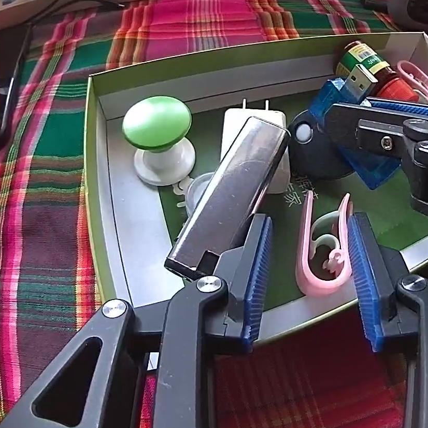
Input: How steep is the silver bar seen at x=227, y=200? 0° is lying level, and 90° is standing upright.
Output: 2°
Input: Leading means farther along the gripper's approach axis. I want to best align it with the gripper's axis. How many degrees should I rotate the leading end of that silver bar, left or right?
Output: turn it 22° left
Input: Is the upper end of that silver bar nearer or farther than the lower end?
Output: farther
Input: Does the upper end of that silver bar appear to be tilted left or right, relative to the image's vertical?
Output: right
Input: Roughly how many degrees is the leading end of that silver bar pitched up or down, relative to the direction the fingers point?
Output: 31° up
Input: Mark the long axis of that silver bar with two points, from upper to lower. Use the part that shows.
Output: x=273, y=122 and x=184, y=279
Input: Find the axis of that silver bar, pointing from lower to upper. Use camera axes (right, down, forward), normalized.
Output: [0.47, -0.80, 0.36]
